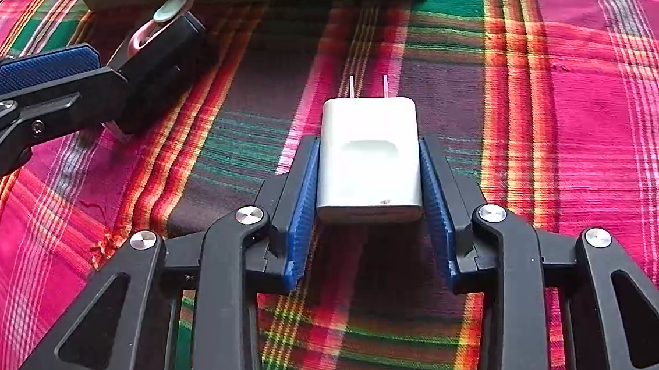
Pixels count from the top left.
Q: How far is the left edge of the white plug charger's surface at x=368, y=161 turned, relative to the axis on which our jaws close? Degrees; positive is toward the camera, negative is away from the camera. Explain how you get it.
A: Normal (right, down, forward): (-0.14, -0.32, -0.94)
Line between the fingertips: (1.00, 0.02, -0.09)
Result: -3
